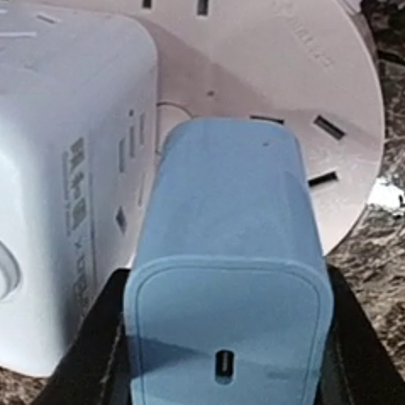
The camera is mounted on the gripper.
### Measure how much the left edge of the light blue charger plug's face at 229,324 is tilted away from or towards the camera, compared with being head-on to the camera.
0 degrees

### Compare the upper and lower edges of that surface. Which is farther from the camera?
lower

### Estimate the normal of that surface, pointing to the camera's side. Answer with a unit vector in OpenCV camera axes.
[-0.05, 0.50, -0.86]

